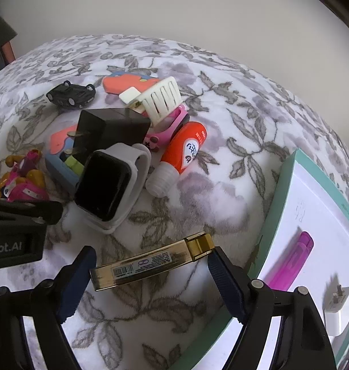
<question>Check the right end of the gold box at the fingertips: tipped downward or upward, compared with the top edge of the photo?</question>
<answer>Up.</answer>
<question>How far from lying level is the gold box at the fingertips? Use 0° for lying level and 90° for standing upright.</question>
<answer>1°.</answer>
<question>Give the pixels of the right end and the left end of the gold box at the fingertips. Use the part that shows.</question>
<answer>column 212, row 240 and column 91, row 280</answer>
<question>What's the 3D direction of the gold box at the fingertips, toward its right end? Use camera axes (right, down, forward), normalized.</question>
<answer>(0.92, -0.28, 0.26)</answer>
